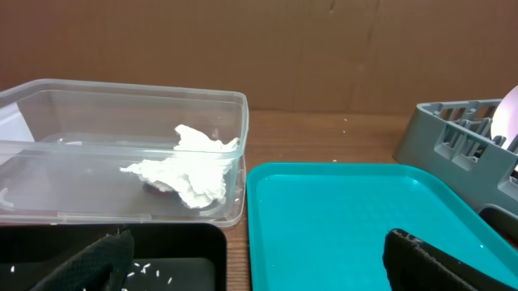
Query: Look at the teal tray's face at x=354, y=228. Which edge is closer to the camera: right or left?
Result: left
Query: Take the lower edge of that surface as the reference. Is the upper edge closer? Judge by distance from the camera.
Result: no
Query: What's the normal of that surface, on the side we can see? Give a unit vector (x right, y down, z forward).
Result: [0.08, -0.86, -0.51]
